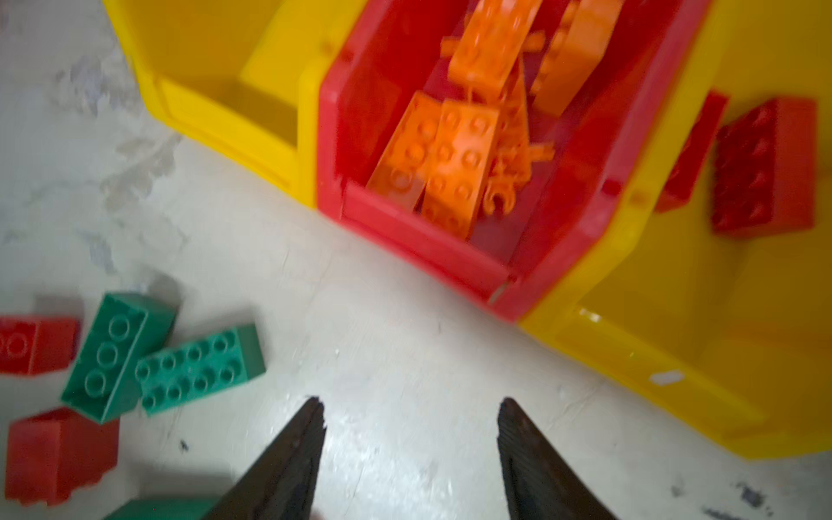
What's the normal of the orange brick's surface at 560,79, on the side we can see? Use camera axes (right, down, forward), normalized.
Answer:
(-0.39, 0.91, -0.11)
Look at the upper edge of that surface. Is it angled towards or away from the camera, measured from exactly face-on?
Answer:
towards
